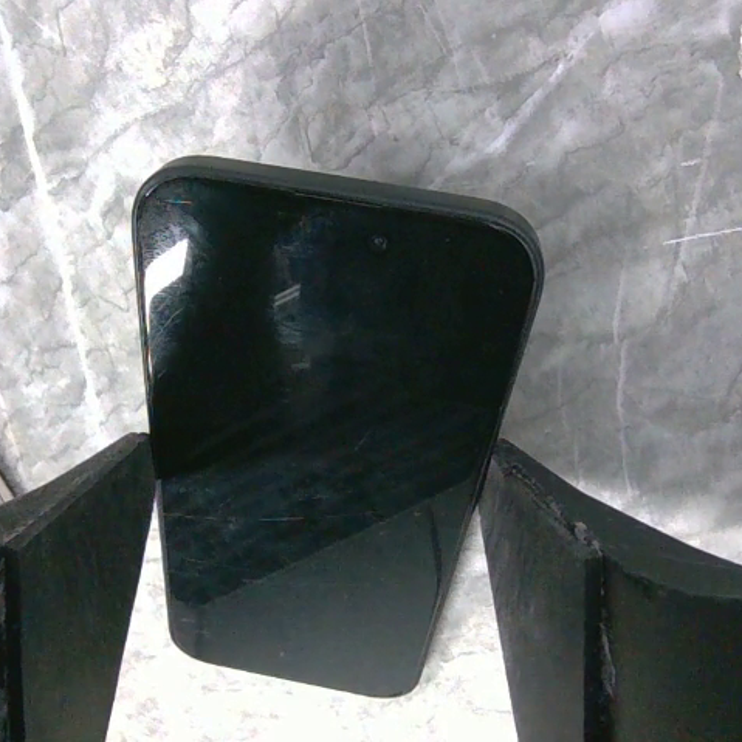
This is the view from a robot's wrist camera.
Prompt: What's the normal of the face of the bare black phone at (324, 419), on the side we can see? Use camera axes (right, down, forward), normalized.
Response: (-0.10, 0.58, -0.81)

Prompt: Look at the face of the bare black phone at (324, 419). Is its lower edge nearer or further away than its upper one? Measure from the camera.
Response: further away

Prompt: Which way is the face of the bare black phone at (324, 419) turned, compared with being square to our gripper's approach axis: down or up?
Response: up

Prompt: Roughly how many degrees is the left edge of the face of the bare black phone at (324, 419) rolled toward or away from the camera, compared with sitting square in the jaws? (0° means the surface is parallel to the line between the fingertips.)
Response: 7 degrees away from the camera

